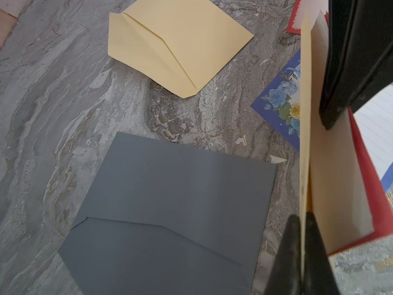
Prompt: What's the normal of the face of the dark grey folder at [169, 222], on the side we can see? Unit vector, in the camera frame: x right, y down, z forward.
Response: x=-0.51, y=-0.22, z=-0.83

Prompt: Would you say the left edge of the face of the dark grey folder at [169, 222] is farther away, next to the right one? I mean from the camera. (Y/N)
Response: Y

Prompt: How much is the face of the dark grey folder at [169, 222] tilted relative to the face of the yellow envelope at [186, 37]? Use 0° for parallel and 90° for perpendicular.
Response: 0°.

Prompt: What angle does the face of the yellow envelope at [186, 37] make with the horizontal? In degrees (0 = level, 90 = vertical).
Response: 0°.

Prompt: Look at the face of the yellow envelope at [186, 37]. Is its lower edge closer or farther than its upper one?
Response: Closer.

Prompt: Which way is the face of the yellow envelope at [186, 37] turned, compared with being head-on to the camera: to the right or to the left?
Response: Left.

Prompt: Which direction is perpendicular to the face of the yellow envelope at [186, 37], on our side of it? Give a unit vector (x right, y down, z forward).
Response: x=-0.50, y=-0.22, z=-0.83

